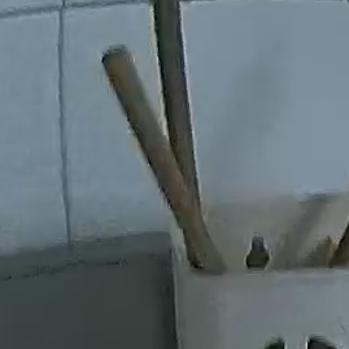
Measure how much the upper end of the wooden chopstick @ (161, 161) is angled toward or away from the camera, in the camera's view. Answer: Toward the camera by 42°.
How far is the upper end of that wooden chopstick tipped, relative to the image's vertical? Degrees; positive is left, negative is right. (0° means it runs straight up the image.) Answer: 25
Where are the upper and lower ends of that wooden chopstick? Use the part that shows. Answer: (111, 47) and (216, 274)
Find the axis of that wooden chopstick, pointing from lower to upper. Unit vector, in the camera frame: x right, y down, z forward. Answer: [-0.33, -0.67, -0.67]
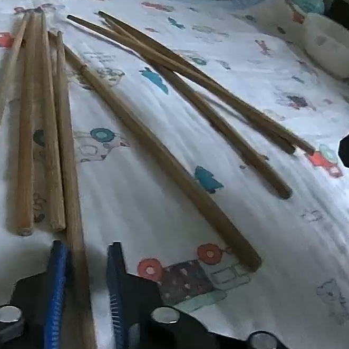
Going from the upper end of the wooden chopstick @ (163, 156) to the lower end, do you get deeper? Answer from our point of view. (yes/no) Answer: No.
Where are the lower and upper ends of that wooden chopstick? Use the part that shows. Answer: (257, 268) and (62, 49)
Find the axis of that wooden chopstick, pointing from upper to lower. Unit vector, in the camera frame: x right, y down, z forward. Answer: [0.61, 0.70, -0.38]
